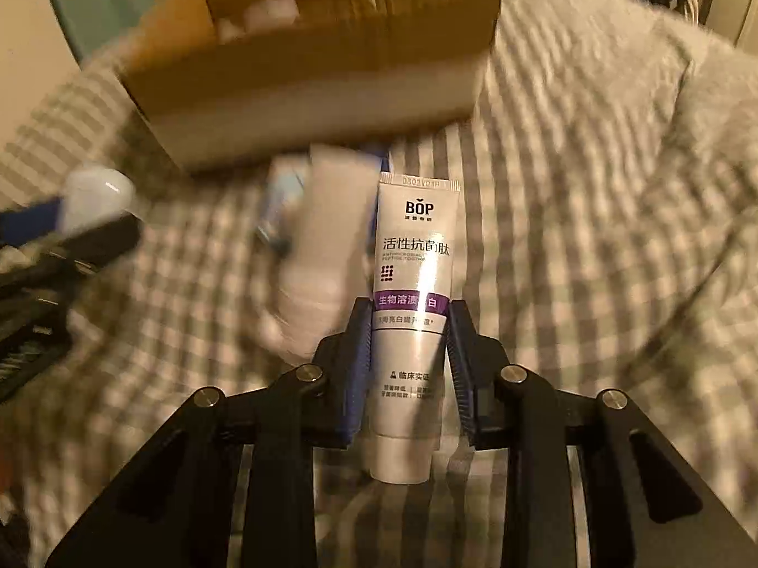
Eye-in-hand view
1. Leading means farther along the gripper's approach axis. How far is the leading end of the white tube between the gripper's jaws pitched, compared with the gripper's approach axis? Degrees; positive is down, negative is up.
-63
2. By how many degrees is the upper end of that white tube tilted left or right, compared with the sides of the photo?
4 degrees right
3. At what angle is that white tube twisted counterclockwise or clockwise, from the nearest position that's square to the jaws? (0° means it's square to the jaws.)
4 degrees clockwise
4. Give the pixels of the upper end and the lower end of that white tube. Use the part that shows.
420,174 and 398,483
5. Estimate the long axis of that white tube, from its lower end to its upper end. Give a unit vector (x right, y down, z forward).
(0.08, -1.00, 0.01)
